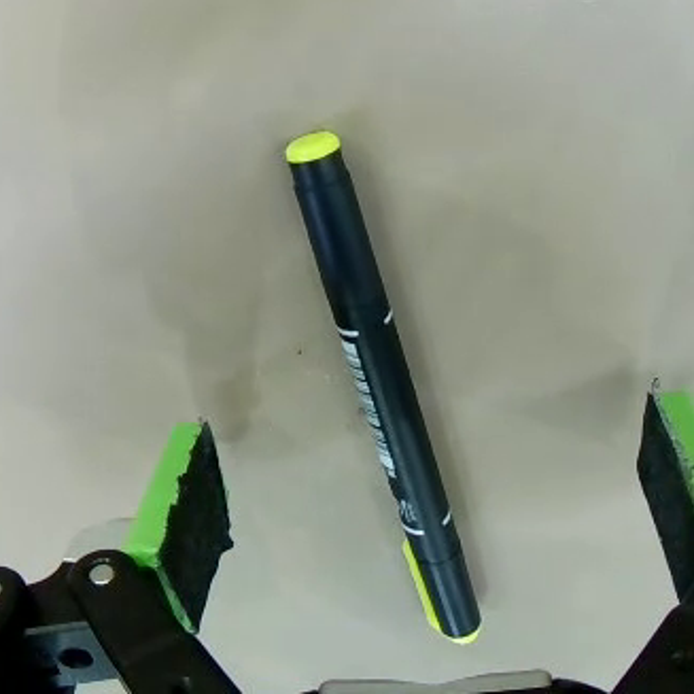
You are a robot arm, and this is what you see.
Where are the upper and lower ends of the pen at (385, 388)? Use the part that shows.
(312, 132) and (462, 643)

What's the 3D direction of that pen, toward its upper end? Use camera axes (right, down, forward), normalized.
[-0.25, -0.82, -0.52]

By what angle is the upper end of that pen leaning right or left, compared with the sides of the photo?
left by 16 deg

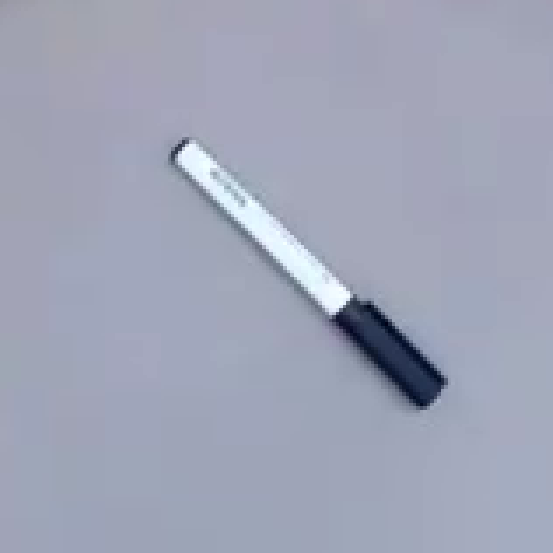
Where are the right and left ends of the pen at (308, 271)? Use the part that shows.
(435, 397) and (176, 149)

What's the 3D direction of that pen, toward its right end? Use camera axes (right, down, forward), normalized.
[0.73, 0.68, -0.01]

